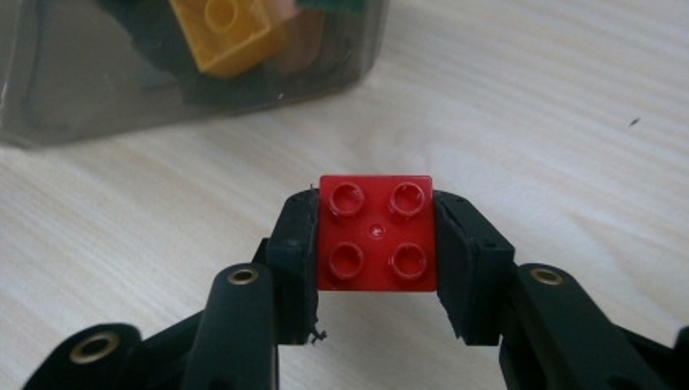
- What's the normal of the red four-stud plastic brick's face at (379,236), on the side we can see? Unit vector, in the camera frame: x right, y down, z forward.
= x=-0.06, y=-0.28, z=-0.96
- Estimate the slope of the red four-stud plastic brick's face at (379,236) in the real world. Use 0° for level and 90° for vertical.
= 2°
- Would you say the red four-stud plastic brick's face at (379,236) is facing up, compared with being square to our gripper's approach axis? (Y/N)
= Y
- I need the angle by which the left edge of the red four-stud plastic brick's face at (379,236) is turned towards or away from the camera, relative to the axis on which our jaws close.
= 4° away
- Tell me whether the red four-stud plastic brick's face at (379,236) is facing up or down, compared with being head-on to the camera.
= Up
